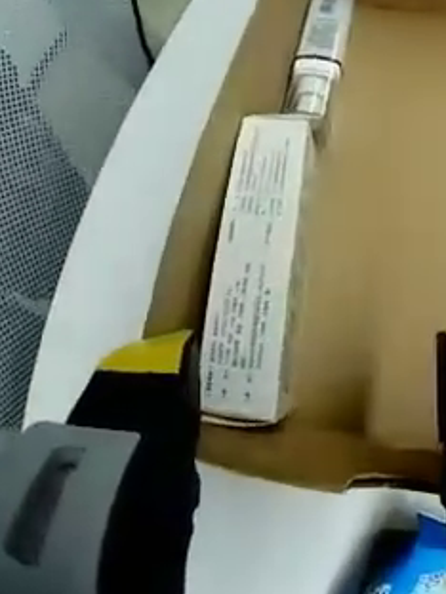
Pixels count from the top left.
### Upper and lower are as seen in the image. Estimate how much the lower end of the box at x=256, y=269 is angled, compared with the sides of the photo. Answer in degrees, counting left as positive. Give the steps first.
Ends: lower x=243, y=423; upper x=274, y=115
Result: 6

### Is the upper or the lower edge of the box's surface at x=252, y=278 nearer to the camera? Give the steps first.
Normal (right, down, forward): (-0.22, -0.19, -0.96)
Result: The lower edge

